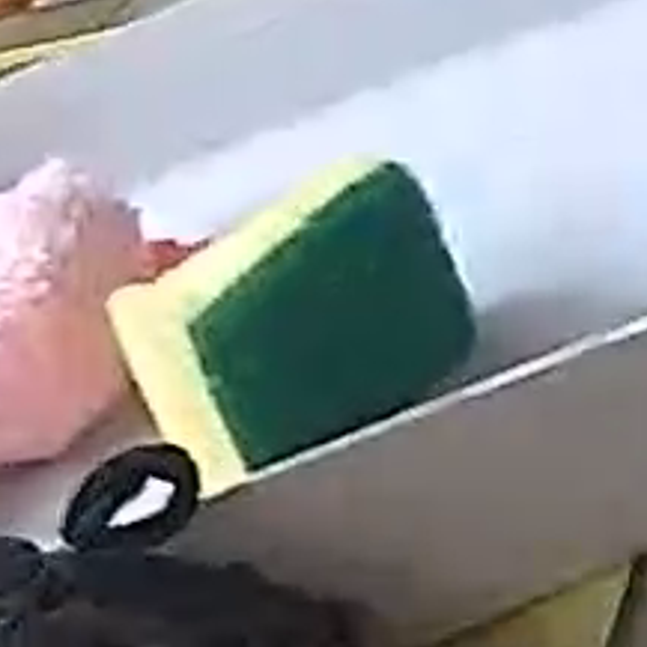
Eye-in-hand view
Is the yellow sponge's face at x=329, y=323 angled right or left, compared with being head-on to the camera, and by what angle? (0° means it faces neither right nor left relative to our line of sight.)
Right by 36 degrees
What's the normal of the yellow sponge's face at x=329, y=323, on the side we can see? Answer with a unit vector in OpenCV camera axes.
x=0.59, y=0.01, z=-0.81
